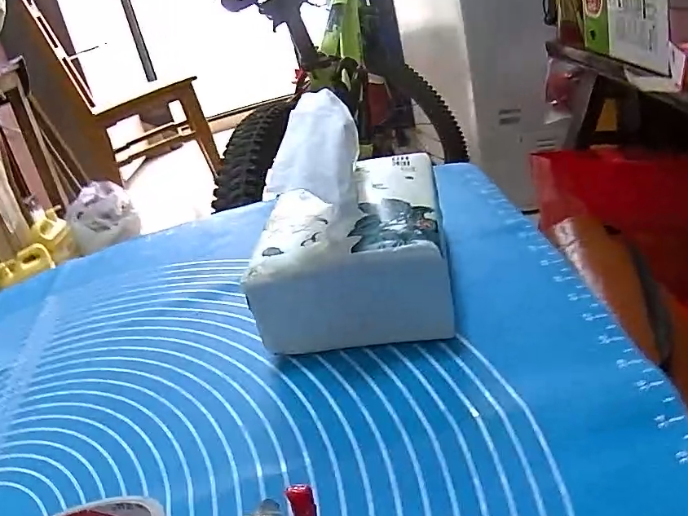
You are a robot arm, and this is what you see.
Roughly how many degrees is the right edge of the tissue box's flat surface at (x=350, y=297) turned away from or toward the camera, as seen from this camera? toward the camera by 4°
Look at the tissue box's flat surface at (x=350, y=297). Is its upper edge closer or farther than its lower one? closer
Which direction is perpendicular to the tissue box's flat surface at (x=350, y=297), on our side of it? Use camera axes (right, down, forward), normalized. (-0.07, 0.43, -0.90)
